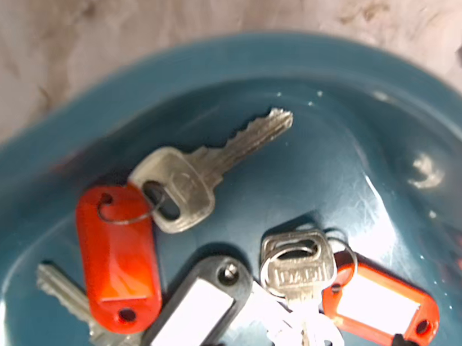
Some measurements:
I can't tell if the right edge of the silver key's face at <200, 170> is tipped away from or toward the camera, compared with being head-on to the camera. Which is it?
Toward the camera

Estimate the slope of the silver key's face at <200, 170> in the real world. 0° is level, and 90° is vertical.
2°

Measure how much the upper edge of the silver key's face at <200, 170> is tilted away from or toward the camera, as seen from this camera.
Toward the camera by 18°

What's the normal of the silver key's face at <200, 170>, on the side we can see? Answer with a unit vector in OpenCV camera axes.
(-0.09, 0.31, -0.95)

